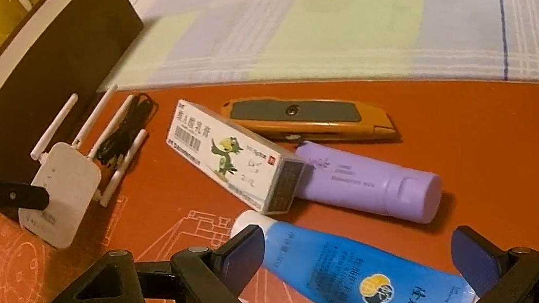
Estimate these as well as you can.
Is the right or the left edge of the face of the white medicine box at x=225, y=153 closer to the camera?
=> Right.
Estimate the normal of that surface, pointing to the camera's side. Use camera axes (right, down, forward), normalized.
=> x=-0.65, y=-0.14, z=-0.75
